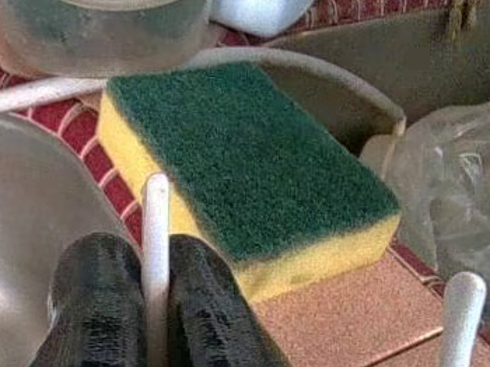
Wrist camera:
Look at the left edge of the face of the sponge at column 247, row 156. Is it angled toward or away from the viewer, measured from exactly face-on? Toward the viewer.
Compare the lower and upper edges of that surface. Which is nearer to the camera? The lower edge.
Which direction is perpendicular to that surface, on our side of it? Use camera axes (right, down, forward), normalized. x=0.26, y=-0.69, z=-0.67
